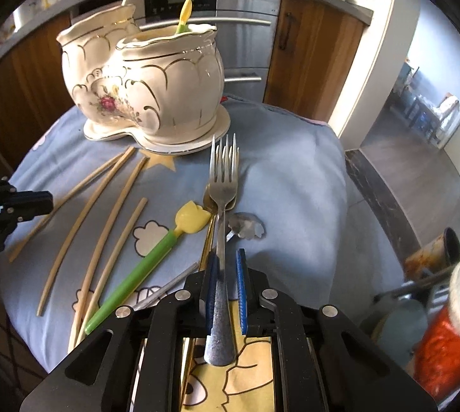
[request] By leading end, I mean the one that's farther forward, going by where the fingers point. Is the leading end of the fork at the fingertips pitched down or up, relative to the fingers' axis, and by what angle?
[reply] 47 degrees up
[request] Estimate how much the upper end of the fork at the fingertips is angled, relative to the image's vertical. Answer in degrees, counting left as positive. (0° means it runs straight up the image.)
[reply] -1
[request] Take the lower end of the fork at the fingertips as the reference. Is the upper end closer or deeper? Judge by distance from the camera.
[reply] deeper
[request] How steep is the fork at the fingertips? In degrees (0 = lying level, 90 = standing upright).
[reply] 1 degree
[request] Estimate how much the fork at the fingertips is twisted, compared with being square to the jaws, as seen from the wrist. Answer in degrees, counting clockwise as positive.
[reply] 0
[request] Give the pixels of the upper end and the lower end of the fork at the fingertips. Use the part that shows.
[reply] (223, 133) and (221, 366)
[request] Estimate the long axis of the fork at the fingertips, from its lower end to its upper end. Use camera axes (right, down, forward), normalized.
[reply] x=-0.01, y=-0.87, z=0.49
